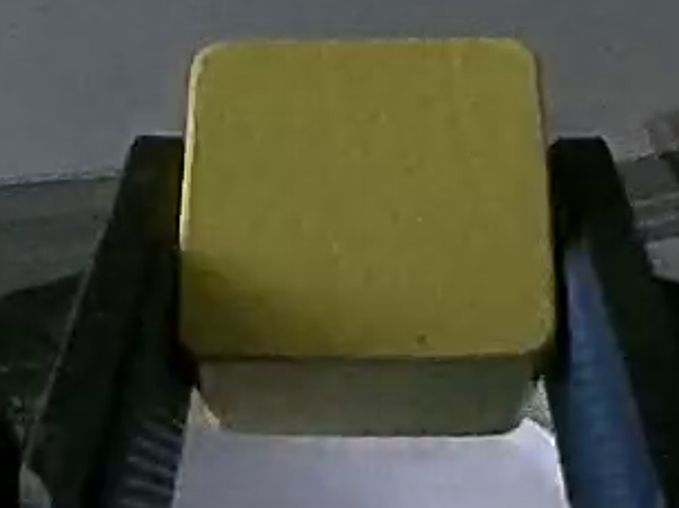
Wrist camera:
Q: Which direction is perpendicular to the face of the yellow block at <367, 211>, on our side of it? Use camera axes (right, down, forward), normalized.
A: [-0.02, -0.30, -0.95]
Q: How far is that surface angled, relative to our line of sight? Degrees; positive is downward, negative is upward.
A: -19
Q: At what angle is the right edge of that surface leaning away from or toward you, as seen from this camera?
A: 0°
